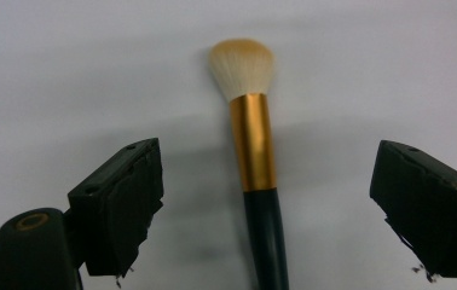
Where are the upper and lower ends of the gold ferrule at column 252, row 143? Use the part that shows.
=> column 244, row 95 and column 261, row 190
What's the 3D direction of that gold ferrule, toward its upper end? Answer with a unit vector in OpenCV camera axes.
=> (-0.17, -0.98, 0.07)
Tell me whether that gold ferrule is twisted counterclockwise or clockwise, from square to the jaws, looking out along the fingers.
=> Counterclockwise
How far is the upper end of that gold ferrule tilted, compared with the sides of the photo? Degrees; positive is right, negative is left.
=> -10
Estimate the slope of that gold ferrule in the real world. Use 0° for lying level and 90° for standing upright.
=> 5°
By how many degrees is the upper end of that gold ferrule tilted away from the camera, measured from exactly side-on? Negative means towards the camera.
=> 3
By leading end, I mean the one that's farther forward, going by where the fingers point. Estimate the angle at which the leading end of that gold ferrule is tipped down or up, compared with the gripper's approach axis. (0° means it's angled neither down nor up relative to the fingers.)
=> Up by 69°
